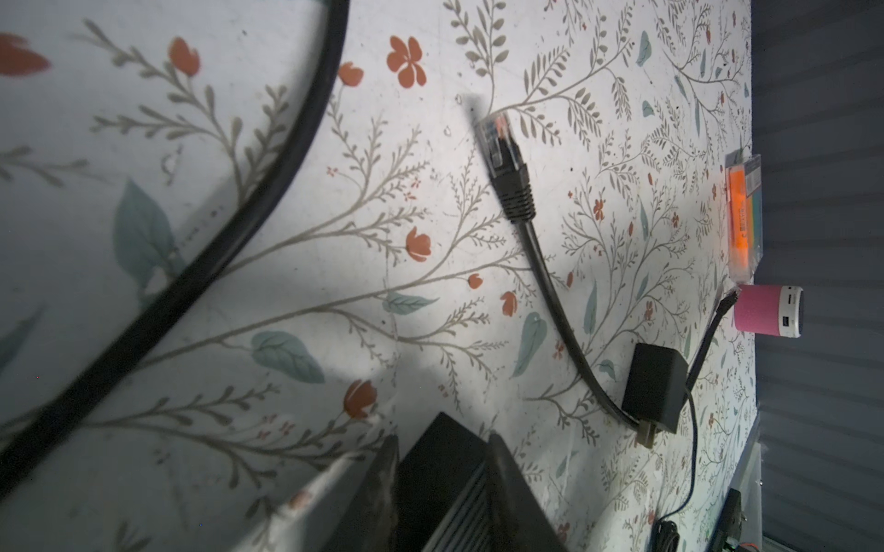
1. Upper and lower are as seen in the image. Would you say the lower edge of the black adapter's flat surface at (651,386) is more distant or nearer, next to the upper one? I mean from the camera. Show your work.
Normal (right, down, forward): [-0.68, -0.45, -0.58]
Result: nearer
